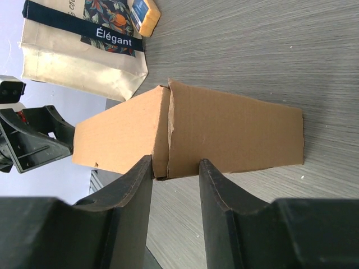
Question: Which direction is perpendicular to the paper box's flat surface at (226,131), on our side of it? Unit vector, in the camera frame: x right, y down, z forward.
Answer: (0.57, -0.02, -0.82)

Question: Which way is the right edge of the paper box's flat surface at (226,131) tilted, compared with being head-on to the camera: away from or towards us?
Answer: Away.

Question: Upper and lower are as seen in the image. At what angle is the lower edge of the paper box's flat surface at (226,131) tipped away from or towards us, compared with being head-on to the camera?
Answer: Towards by 2 deg.

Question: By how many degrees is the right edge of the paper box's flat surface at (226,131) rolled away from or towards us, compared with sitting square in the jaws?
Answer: Away by 35 deg.

